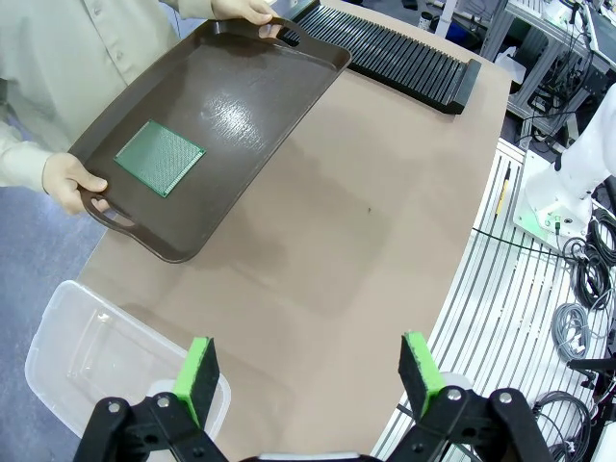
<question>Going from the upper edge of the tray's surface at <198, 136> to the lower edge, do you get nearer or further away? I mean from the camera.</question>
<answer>Nearer.</answer>
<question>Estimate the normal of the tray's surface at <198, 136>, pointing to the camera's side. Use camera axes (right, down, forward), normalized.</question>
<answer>x=-0.02, y=-0.36, z=-0.93</answer>
